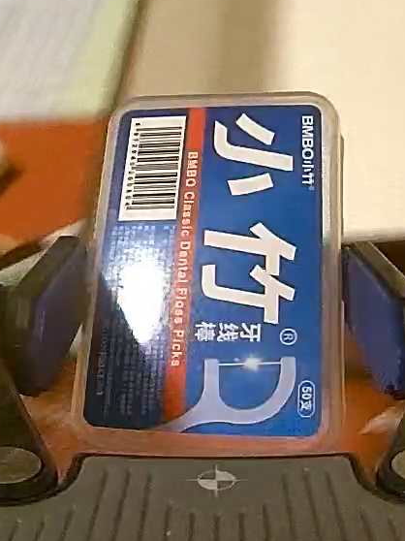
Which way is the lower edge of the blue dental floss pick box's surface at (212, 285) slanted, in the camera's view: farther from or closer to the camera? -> closer
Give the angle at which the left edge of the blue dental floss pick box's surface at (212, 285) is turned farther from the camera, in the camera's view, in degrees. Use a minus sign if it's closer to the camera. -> 5
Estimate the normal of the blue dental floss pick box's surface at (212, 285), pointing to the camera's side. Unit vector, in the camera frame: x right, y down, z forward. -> [-0.09, -0.37, -0.92]
